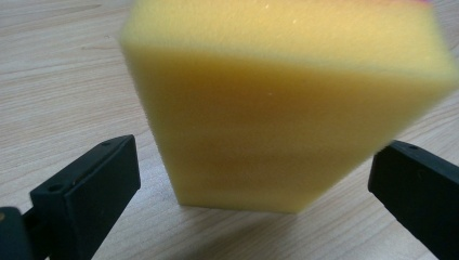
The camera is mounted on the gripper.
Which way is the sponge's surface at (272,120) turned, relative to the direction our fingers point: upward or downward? Downward.
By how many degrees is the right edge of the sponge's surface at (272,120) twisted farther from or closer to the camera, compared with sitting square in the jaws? 4° closer to the camera.
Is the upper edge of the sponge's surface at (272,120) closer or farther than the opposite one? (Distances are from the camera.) Closer.
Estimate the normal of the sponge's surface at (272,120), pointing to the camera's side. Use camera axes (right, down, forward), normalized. (-0.06, 0.83, -0.55)
